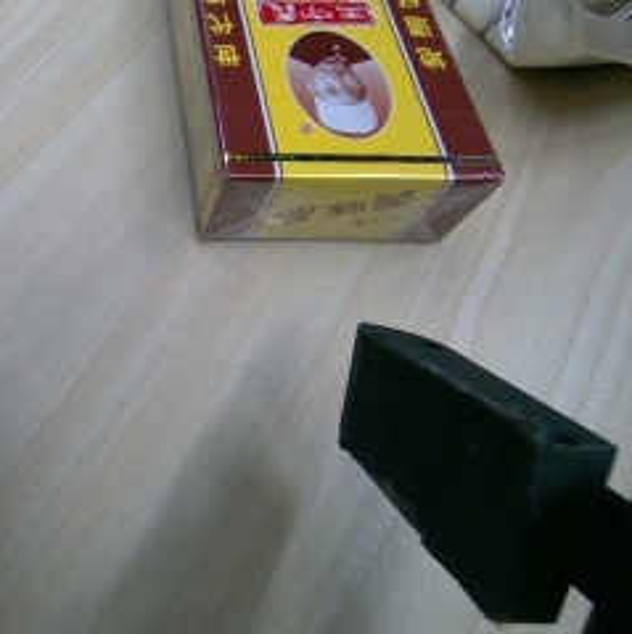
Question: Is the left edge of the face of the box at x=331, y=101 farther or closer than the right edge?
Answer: closer

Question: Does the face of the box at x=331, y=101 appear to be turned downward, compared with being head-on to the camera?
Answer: no

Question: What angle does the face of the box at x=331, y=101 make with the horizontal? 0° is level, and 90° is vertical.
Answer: 2 degrees

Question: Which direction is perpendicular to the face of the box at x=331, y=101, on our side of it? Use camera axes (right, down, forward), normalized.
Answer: [0.37, -0.41, -0.84]

